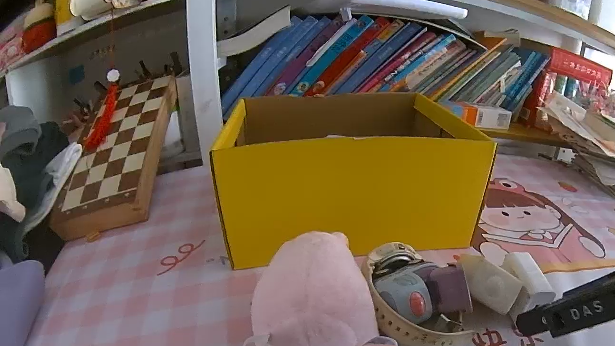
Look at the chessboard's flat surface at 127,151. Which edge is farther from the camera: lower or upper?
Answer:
Upper.
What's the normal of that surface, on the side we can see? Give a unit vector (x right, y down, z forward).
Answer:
x=0.00, y=-0.66, z=-0.75
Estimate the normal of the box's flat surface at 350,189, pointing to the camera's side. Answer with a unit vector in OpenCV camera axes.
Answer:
x=0.07, y=0.41, z=-0.91
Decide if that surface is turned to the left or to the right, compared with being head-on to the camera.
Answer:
Right.
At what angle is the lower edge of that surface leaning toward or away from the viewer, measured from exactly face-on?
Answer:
Away by 27 degrees.
